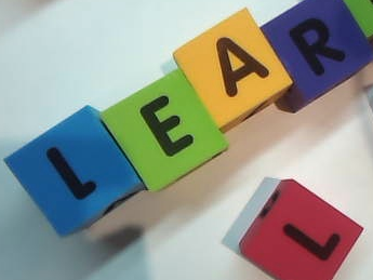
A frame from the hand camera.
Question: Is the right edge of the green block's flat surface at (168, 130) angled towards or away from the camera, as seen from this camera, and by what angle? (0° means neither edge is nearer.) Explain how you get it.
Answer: Normal (right, down, forward): (-0.07, -0.08, -0.99)
Result: Towards by 6°.

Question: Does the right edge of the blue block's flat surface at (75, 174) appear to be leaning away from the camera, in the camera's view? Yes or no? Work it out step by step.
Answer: Normal (right, down, forward): (-0.08, -0.07, -0.99)
Result: No.

